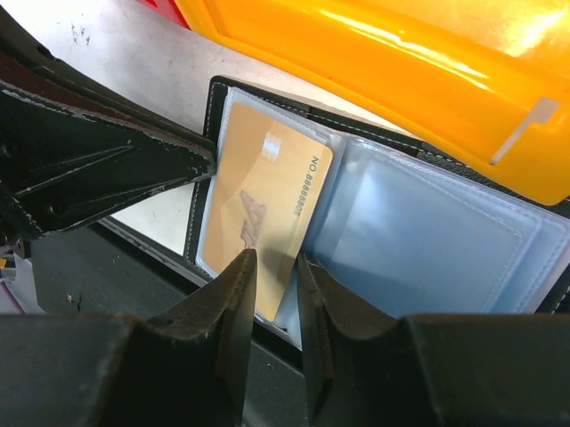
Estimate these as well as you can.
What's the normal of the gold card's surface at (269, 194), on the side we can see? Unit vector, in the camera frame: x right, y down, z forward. [-0.64, 0.21, -0.74]
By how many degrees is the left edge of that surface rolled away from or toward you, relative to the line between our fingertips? 40° away
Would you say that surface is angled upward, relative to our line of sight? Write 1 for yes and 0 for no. 0
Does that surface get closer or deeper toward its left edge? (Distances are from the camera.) Deeper
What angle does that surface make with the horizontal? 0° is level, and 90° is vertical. 3°
